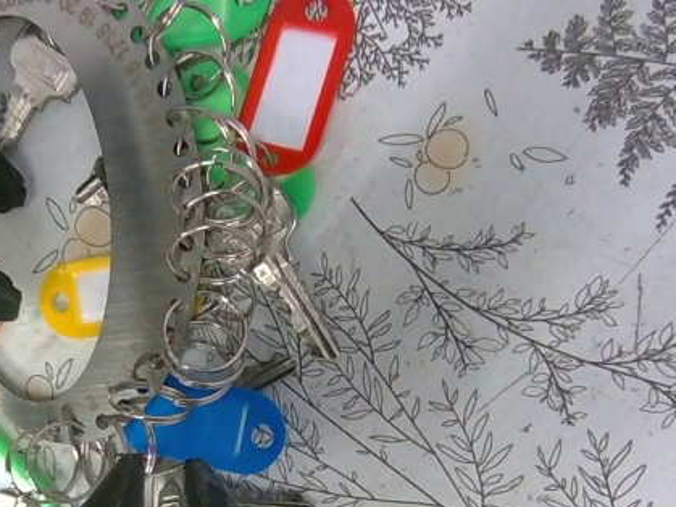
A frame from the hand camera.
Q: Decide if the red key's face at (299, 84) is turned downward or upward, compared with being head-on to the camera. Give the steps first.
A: Normal (right, down, forward): [0.11, -0.21, -0.97]
Result: up
